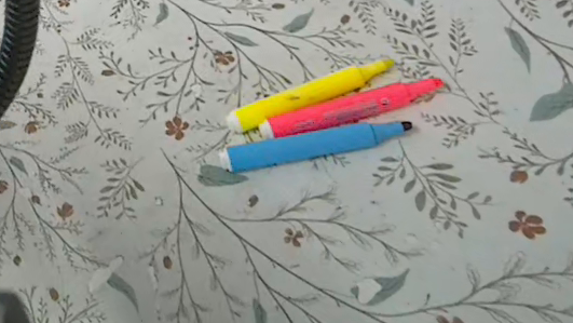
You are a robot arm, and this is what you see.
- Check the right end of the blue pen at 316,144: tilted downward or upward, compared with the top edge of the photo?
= upward
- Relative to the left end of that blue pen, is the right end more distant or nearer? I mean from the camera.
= more distant
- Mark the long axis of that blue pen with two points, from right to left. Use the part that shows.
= 412,127 and 227,160
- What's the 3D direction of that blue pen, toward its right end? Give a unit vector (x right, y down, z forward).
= [0.96, -0.23, 0.14]
